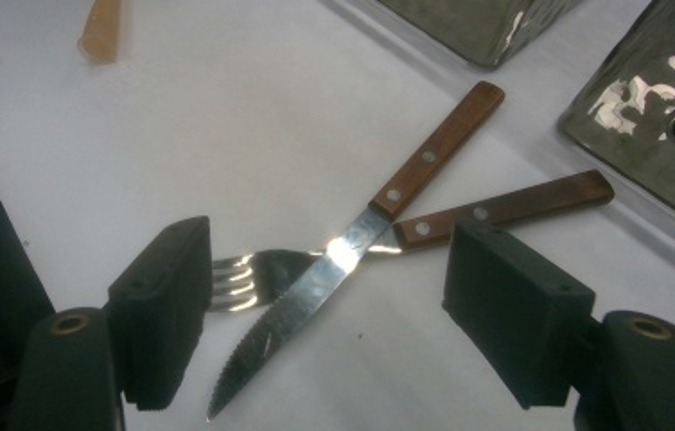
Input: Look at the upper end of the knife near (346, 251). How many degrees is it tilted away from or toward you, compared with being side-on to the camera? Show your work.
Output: Ends: upper (495, 85); lower (201, 411)
Axis, lower to upper (right, down, forward): (0.65, -0.69, 0.33)
Result: away by 21°
